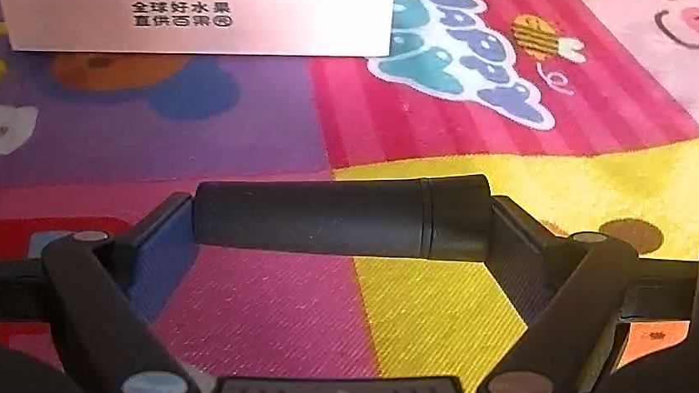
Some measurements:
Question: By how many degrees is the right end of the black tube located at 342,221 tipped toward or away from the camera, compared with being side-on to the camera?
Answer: 5 degrees toward

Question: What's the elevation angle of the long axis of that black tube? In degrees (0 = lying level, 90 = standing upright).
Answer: 6 degrees

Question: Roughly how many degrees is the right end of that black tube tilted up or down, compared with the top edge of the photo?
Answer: 0 degrees

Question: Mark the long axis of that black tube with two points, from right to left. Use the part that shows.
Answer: 492,219 and 192,216

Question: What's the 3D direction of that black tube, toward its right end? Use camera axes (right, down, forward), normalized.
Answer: [1.00, 0.00, -0.08]

